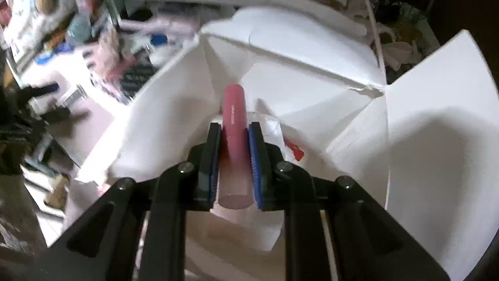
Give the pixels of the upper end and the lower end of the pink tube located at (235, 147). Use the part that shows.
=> (234, 84) and (235, 209)
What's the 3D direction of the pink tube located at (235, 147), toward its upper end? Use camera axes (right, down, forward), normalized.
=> (-0.06, -0.86, 0.50)
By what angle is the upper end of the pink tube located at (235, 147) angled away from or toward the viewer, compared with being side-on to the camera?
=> away by 31°
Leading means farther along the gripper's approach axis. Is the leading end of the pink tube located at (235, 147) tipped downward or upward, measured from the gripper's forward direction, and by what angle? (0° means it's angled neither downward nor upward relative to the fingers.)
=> up by 27°
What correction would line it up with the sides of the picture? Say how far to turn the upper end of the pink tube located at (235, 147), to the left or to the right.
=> turn it right by 1°
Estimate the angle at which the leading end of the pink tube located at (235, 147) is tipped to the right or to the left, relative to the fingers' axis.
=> left by 1°
